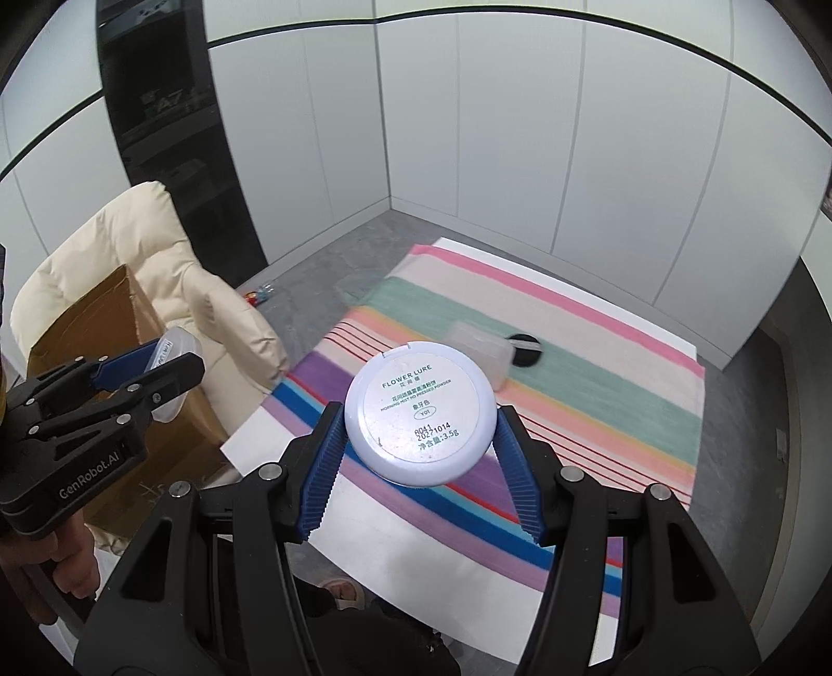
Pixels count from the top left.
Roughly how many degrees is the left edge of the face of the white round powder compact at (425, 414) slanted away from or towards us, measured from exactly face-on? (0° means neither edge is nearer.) towards by 1°
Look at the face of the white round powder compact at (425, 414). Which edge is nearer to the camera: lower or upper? lower
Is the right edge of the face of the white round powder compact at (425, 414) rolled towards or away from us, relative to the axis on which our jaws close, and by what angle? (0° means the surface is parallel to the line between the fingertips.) 0°
